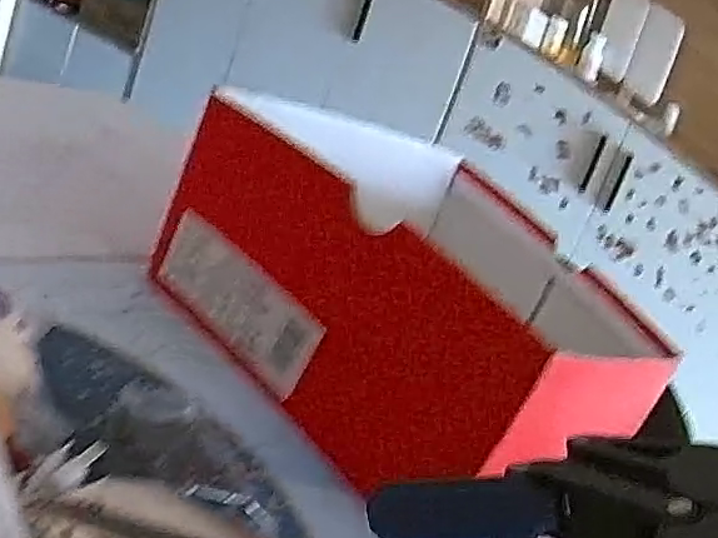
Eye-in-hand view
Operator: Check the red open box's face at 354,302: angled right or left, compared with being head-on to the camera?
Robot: left
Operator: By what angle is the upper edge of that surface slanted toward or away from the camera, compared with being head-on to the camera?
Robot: 0°
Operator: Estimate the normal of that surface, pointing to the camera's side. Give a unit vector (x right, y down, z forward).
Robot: (-0.52, -0.02, -0.85)
